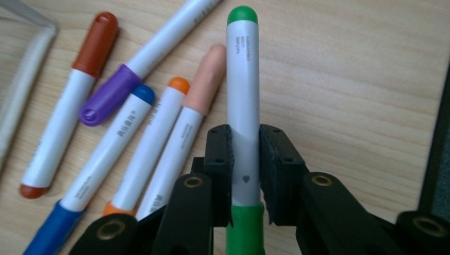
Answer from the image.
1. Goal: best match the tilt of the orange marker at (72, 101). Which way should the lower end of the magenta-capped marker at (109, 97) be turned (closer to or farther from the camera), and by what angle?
turn it 15 deg closer to the camera
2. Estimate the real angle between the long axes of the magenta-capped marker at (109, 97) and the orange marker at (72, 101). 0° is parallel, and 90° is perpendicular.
24 deg
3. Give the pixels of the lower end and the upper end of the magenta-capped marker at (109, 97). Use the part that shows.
(84, 123) and (133, 71)
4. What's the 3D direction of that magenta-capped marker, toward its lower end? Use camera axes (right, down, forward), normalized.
[-0.68, 0.73, -0.02]
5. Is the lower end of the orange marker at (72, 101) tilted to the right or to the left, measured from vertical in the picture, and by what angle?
24 deg left
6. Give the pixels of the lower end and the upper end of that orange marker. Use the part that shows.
(29, 197) and (111, 13)
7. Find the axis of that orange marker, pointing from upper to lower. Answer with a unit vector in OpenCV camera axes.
[-0.34, 0.93, -0.11]
